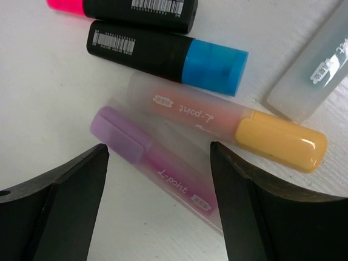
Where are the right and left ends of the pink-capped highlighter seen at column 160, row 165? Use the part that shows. column 229, row 218 and column 95, row 114
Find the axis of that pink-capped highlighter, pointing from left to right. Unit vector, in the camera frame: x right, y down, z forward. [0.80, 0.60, -0.08]
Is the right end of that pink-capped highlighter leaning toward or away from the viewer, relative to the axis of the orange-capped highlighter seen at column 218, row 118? away from the viewer
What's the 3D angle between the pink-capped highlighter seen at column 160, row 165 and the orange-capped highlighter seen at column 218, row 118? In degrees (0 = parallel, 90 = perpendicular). 18°
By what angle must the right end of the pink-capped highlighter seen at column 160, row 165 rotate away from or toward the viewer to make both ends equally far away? turn it 3° away from the viewer
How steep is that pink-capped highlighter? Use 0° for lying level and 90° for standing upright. 4°
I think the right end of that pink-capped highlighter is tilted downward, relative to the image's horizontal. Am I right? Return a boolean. true
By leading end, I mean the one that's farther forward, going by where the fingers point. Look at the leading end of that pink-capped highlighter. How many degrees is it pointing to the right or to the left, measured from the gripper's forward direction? 55° to the left
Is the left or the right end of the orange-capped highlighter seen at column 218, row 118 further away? the left end
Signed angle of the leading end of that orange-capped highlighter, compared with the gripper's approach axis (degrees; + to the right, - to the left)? -61
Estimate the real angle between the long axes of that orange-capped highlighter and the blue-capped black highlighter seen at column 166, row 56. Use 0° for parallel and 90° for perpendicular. 2°
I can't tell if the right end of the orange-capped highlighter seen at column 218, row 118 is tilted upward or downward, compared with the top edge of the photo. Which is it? downward
